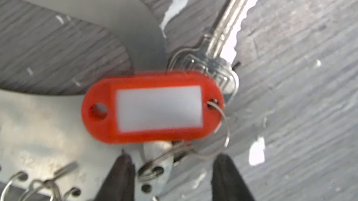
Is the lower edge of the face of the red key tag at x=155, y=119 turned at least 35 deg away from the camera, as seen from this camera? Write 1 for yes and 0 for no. 0
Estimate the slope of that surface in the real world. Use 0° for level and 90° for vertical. 9 deg
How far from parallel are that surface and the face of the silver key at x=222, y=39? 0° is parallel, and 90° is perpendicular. 9 deg
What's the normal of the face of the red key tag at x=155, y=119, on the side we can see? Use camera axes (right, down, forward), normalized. x=0.05, y=0.36, z=-0.93
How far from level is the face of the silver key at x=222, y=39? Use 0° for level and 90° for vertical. 0 deg
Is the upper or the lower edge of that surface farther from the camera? lower
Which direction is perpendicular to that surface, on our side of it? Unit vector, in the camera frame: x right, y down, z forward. x=0.04, y=0.51, z=-0.86
